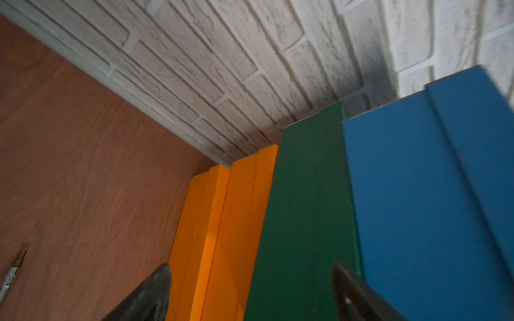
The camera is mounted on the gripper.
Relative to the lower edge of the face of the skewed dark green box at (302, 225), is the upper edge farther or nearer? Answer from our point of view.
farther
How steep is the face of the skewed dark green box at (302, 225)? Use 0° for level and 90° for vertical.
90 degrees
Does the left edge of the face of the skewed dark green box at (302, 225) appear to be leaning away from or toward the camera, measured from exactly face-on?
away
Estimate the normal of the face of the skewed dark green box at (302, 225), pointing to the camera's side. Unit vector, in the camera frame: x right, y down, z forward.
[-0.62, -0.55, -0.55]
